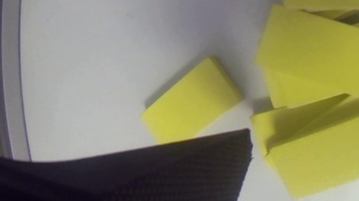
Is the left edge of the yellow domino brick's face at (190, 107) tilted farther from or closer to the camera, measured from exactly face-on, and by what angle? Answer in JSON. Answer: {"direction": "farther", "degrees": 26}
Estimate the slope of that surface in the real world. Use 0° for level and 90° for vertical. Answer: 1°
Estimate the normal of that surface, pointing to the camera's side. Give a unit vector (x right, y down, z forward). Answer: x=-0.45, y=0.16, z=-0.88
